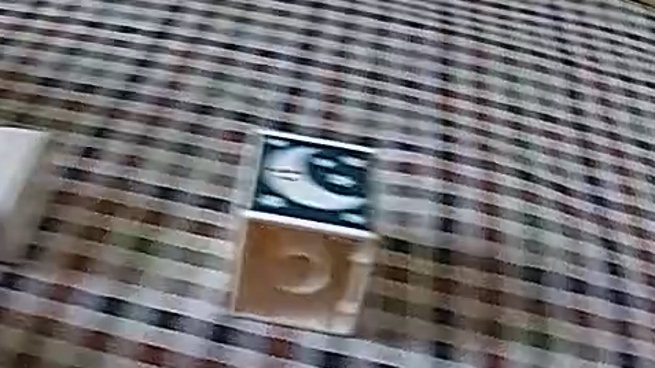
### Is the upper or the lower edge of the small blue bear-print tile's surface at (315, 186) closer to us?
the lower edge

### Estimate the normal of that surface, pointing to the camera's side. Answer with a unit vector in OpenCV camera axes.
[0.18, -0.80, -0.57]

